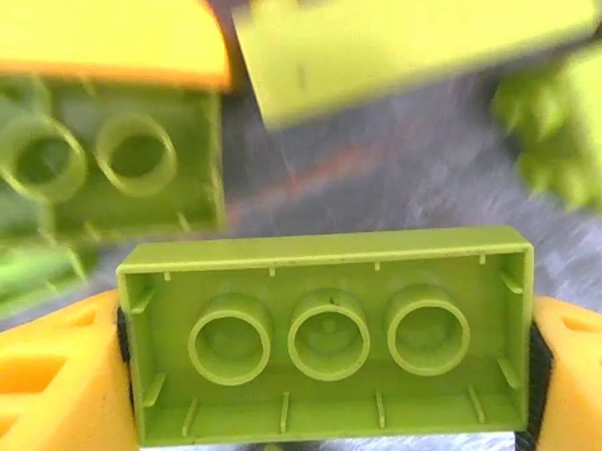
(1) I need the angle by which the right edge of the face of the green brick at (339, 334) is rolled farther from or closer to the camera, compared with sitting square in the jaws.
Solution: 3° farther from the camera
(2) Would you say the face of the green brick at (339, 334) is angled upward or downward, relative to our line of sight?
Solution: downward
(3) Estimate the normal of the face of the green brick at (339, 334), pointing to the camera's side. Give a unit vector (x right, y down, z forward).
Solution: [-0.01, 0.26, -0.96]
